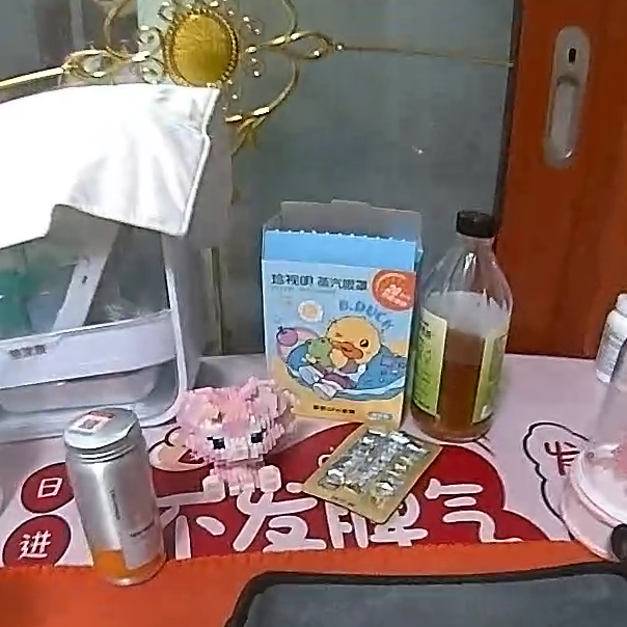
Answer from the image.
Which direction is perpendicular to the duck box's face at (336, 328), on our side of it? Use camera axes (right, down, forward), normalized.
[-0.17, 0.40, -0.90]
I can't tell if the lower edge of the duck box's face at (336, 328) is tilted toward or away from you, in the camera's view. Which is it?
Away.
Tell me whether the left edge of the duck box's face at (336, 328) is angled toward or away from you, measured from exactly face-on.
Away.
